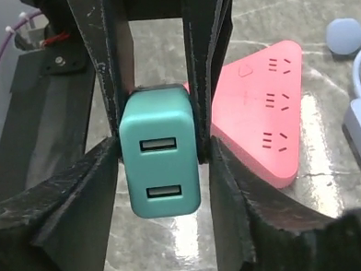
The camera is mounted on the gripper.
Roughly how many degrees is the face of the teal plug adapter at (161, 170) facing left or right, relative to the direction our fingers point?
0°
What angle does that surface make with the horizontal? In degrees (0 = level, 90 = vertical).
49°
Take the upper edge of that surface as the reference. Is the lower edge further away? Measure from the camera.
Yes
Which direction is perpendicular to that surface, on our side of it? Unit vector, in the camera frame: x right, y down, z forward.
[0.00, 0.37, -0.93]
